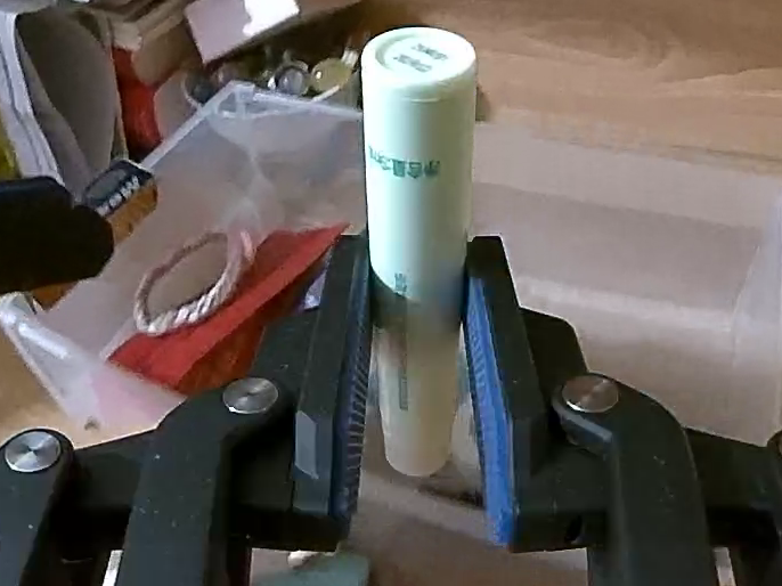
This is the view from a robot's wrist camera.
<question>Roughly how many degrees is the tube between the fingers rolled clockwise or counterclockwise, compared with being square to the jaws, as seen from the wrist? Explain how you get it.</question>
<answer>Ends: lower (416, 477); upper (420, 27)
Axis, upper to lower (right, down, forward): (0.02, 0.74, 0.68)
Fingers: (0.02, -0.52, 0.85)
Result: 0°.</answer>
